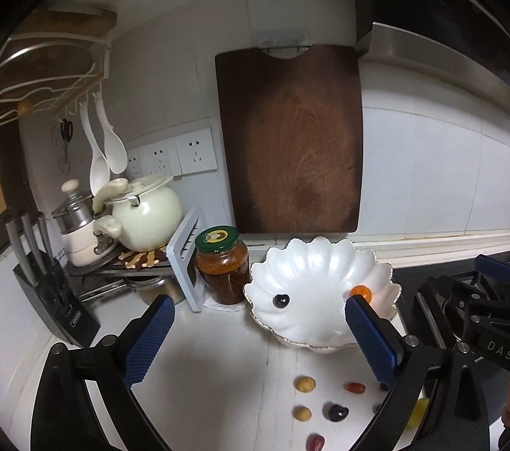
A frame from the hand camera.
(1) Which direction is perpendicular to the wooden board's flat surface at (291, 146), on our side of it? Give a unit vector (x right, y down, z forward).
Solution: (-0.15, 0.46, -0.87)
